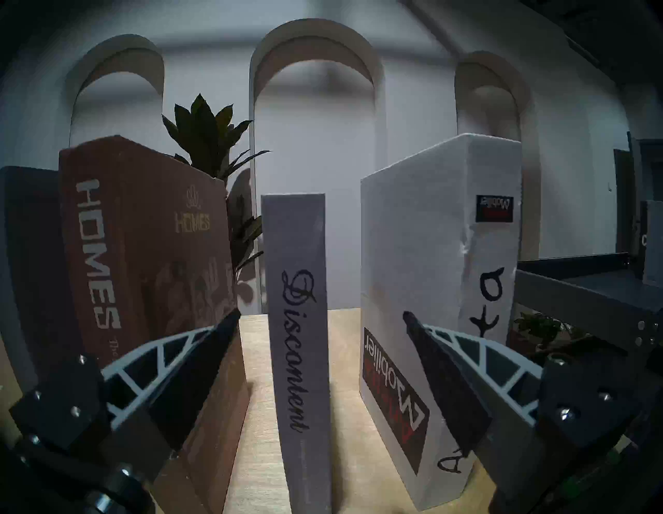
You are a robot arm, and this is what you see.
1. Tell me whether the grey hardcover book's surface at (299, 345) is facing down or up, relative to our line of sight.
down
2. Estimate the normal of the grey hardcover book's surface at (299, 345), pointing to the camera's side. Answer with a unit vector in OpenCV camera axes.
(0.06, 0.16, -0.99)
